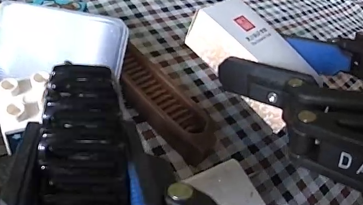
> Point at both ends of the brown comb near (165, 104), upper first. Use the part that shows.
(117, 53) and (211, 154)
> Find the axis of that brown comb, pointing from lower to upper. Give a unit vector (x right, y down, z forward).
(-0.66, -0.67, 0.34)
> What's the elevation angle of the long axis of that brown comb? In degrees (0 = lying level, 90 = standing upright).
2°
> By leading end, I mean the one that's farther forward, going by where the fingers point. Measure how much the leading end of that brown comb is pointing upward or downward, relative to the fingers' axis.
27° upward
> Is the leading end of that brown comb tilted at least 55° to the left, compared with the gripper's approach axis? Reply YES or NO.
NO
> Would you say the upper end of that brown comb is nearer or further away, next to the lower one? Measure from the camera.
further away
